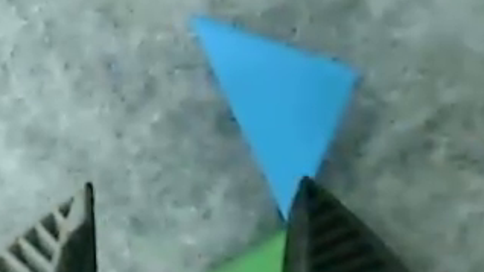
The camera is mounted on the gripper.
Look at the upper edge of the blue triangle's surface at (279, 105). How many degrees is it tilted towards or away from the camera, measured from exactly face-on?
6 deg towards
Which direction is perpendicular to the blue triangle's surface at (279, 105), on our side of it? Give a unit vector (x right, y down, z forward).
(-0.02, 0.14, -0.99)
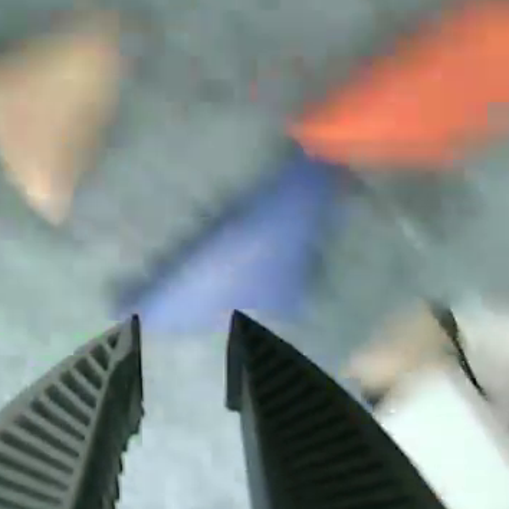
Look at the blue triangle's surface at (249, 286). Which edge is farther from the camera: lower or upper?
lower
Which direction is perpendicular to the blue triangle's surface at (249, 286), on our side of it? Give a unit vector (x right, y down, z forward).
(0.21, 0.58, -0.79)
